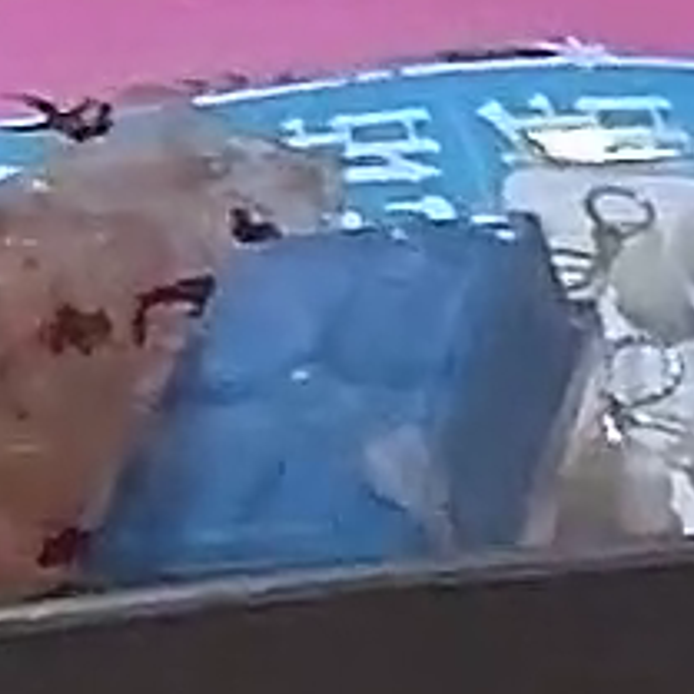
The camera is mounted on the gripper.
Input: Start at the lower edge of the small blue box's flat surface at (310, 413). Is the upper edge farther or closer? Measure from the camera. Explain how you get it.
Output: Normal (right, down, forward): (-0.18, -0.76, -0.63)
Result: Farther
